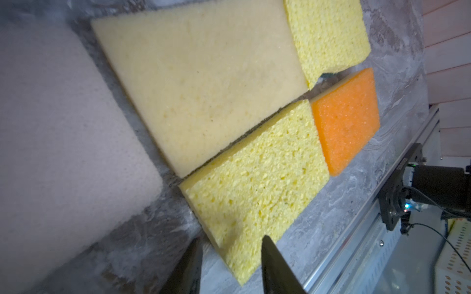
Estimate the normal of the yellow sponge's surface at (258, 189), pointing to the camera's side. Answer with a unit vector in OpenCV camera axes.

[0.54, 0.04, -0.84]

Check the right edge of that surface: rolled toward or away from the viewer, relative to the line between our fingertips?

away

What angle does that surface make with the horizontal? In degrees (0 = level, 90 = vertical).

2 degrees

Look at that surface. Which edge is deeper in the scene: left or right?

right

